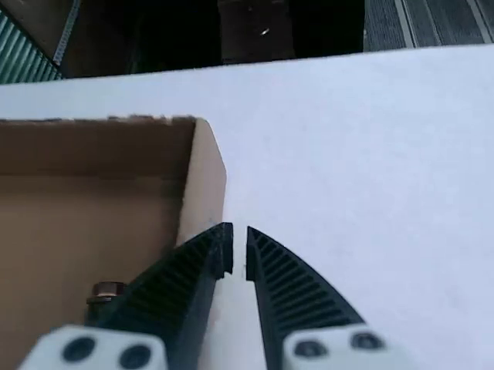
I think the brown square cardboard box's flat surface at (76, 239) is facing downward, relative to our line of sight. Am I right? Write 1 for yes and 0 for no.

0

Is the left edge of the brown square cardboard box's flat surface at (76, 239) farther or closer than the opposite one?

Farther.

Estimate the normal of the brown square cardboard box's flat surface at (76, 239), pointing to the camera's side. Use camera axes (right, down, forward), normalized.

[-0.16, -0.37, -0.92]

